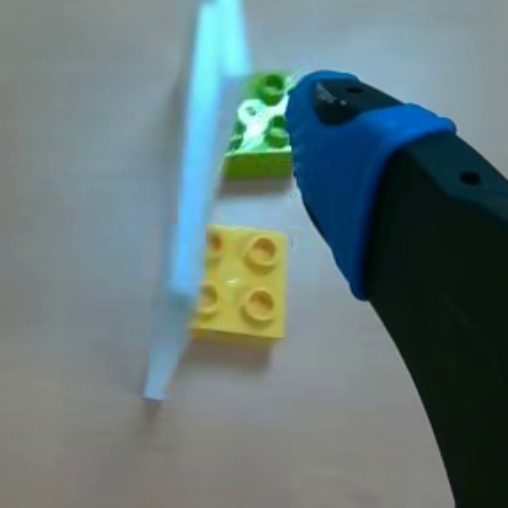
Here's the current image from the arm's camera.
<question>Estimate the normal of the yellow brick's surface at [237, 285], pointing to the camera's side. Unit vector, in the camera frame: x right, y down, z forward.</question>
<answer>(0.22, -0.16, -0.96)</answer>
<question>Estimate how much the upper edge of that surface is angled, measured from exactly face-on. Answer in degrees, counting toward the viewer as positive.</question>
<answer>-7</answer>
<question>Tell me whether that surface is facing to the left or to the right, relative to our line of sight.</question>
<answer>Right</answer>
